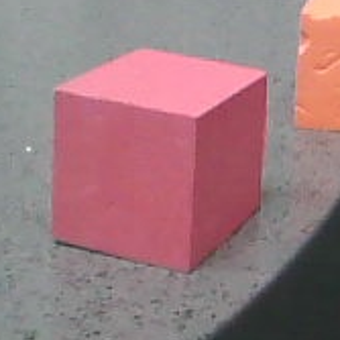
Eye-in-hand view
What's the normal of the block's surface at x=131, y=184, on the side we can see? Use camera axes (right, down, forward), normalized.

[-0.50, 0.34, -0.80]

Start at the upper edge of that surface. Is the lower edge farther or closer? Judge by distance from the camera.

Farther.

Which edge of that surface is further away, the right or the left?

Left.

